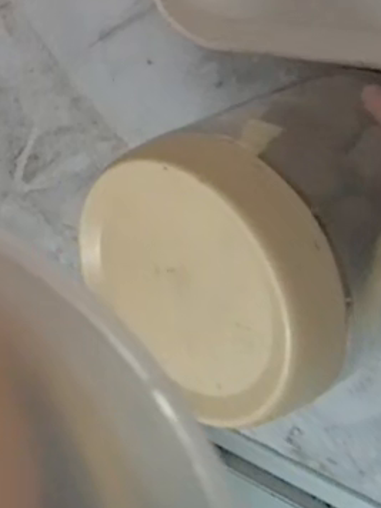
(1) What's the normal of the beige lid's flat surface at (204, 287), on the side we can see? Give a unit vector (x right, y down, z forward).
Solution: x=-0.62, y=0.37, z=-0.69
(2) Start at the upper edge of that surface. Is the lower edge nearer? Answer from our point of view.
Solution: No.
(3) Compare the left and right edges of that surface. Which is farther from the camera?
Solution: The left edge.
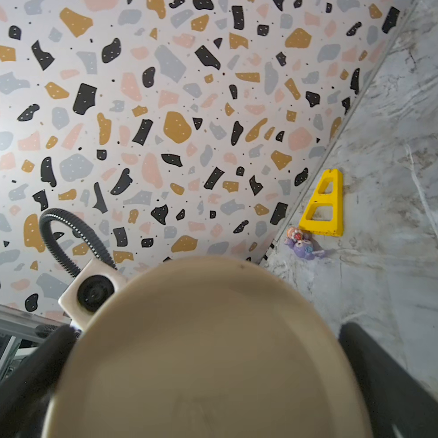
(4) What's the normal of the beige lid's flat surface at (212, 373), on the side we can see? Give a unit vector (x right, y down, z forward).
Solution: x=0.04, y=-0.25, z=-0.97
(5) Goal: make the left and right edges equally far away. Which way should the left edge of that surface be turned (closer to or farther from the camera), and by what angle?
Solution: Turn it farther from the camera by 1°.
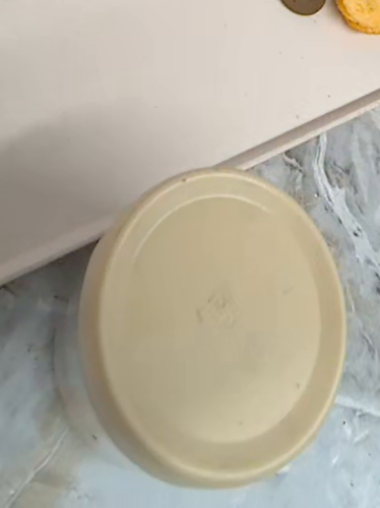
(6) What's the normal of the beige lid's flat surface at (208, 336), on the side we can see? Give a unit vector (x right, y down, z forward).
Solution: x=0.26, y=-0.15, z=-0.96
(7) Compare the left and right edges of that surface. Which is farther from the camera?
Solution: The right edge.
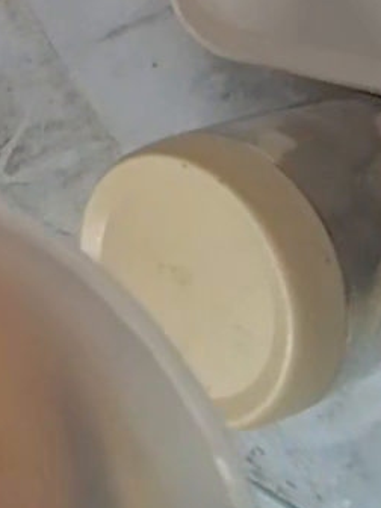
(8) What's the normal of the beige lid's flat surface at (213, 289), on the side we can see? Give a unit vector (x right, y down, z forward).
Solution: x=-0.61, y=0.28, z=-0.75
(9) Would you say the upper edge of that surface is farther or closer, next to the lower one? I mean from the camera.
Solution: Closer.
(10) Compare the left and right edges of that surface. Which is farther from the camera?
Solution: The left edge.
